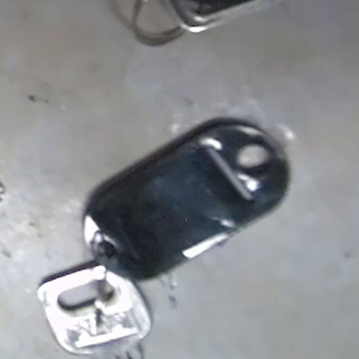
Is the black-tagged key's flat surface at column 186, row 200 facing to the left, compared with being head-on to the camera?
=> no
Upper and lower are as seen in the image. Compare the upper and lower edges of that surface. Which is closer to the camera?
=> the upper edge
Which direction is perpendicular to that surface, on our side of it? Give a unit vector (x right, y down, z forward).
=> x=0.25, y=0.33, z=-0.91
